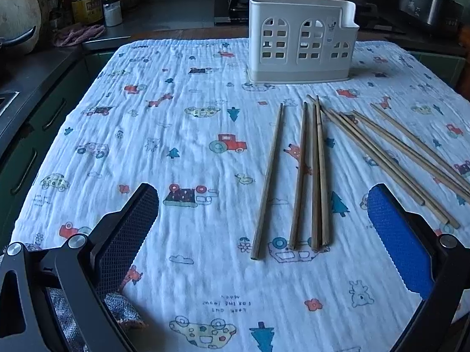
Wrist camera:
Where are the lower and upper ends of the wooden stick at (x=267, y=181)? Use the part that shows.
(x=253, y=259) and (x=281, y=103)
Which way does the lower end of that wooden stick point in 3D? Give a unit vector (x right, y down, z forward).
x=-0.23, y=0.75, z=-0.62
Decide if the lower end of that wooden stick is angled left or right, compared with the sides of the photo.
left
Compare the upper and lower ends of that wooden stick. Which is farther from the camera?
upper
